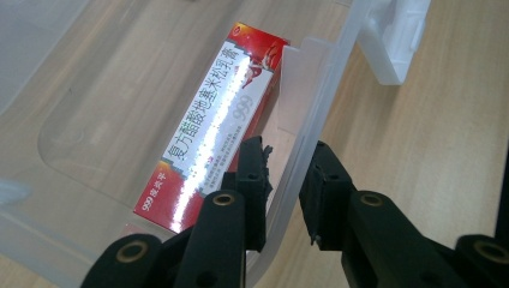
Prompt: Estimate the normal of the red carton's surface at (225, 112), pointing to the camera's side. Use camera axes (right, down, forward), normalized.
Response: [-0.02, -0.21, -0.98]

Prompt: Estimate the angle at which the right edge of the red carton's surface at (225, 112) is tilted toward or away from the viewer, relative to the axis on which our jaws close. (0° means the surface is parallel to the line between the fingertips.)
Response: 1° toward

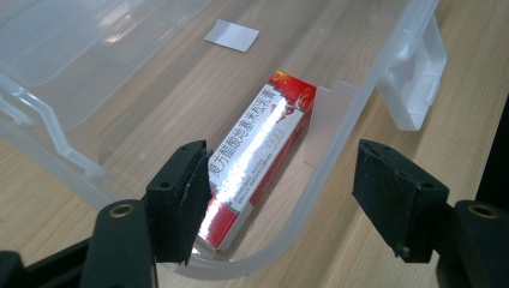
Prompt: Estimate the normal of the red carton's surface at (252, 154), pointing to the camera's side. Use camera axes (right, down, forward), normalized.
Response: [-0.04, -0.43, -0.90]

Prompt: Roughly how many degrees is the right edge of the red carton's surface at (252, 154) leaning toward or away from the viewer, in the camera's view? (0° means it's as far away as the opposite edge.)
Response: 3° toward

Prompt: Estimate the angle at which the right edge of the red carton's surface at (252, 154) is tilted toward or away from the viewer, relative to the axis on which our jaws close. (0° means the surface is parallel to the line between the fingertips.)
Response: 2° toward

